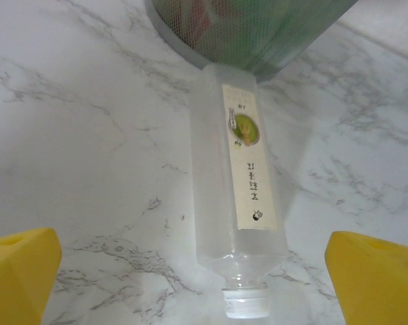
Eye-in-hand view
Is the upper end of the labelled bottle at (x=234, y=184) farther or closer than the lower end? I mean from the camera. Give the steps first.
Ends: upper (x=221, y=62); lower (x=247, y=318)
Axis, lower to upper (right, down, forward): [-0.05, -0.93, 0.38]
Result: farther

